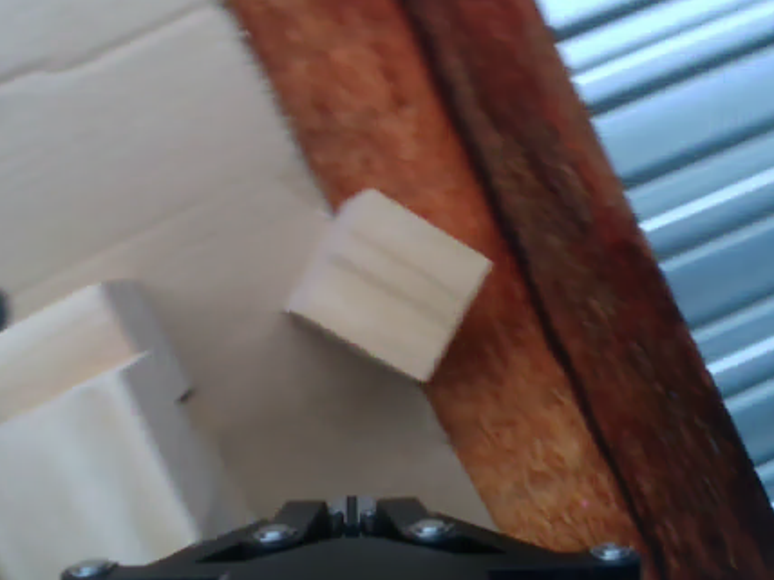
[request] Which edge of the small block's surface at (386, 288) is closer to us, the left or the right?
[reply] Left.
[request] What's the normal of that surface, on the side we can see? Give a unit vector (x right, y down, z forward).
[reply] [0.20, 0.00, -0.98]
